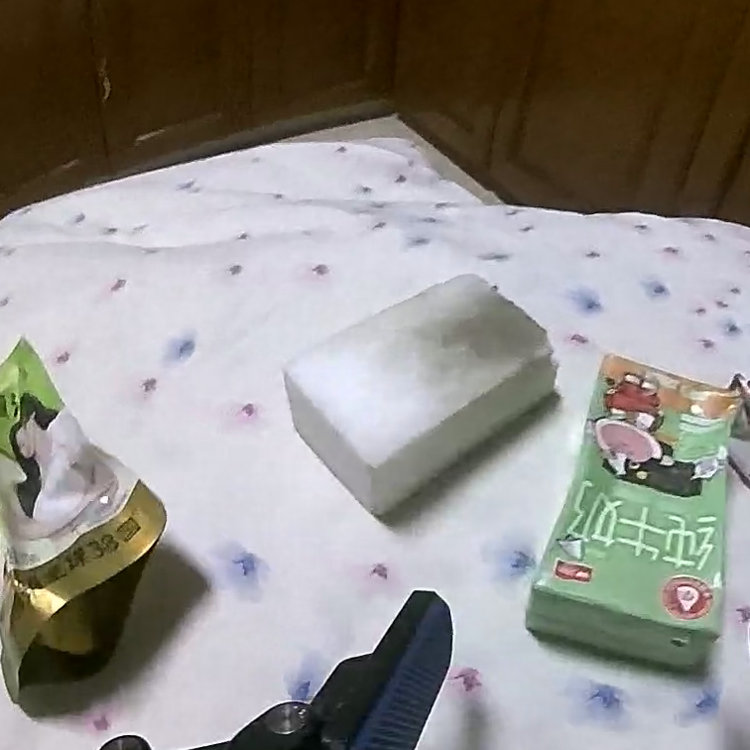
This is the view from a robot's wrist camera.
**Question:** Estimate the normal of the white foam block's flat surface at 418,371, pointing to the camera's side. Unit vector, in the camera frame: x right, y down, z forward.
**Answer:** [-0.02, -0.66, -0.75]

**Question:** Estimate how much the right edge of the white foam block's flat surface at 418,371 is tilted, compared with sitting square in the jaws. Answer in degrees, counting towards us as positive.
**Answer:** -14

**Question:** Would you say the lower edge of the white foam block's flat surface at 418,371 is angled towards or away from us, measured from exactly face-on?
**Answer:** Towards us

